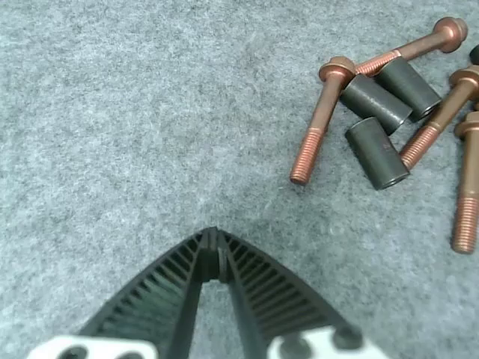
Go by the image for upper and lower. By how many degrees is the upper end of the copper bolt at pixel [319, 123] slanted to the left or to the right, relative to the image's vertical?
21 degrees right.
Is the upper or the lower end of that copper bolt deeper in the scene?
Upper.
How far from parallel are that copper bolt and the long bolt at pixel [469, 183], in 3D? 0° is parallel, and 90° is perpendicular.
8 degrees.
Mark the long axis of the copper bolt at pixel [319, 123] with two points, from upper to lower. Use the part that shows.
[344, 57] and [296, 183]
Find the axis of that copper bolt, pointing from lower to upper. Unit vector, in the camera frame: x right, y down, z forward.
x=0.38, y=-0.87, z=0.31
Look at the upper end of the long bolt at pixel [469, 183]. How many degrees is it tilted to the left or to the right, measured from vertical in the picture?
3 degrees right.
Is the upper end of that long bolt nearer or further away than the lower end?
Further away.
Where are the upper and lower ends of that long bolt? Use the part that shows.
[472, 111] and [465, 253]
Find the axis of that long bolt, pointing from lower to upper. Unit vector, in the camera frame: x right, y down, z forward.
x=0.25, y=-0.92, z=0.31
